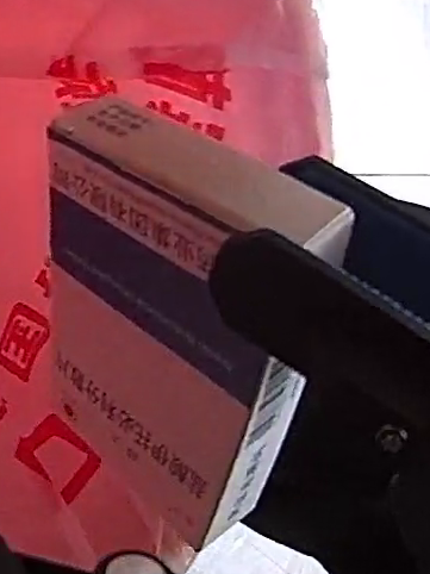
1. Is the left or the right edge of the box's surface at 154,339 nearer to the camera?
The right edge
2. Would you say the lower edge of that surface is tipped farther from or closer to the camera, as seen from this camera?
Farther from the camera
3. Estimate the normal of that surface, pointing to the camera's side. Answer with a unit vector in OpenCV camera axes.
(-0.62, 0.42, -0.66)
